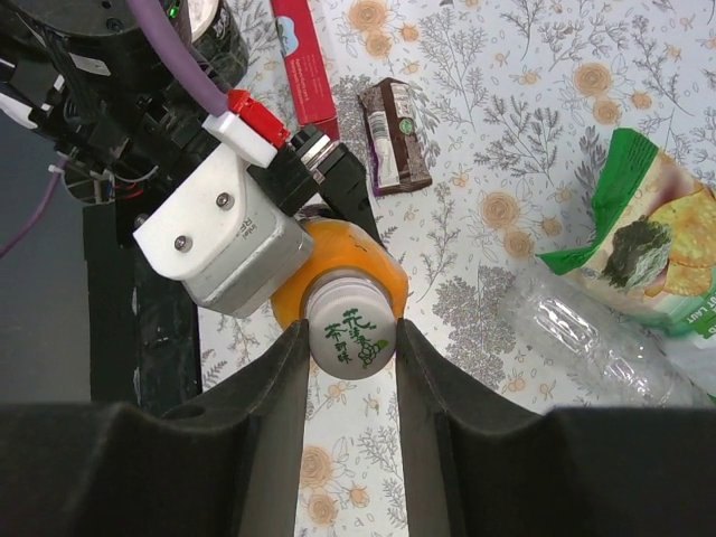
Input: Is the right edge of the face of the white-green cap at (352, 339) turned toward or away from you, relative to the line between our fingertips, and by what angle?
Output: 8° away from me
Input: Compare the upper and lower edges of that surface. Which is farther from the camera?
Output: the lower edge
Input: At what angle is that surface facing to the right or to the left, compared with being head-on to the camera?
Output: 8° to the right
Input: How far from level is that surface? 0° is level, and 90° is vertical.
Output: 32°
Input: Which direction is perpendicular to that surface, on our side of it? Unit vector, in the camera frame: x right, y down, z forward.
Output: (0.13, 0.34, -0.93)
